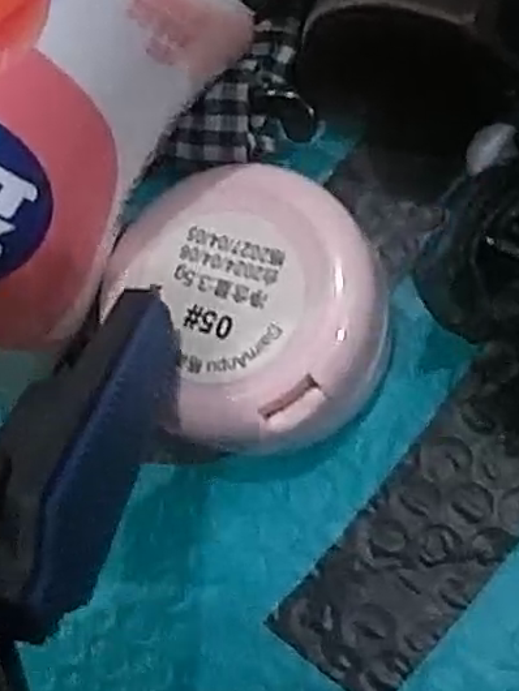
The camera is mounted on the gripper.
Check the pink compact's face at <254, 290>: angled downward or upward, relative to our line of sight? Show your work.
Normal (right, down, forward): x=-0.25, y=-0.25, z=-0.94
Result: Up.
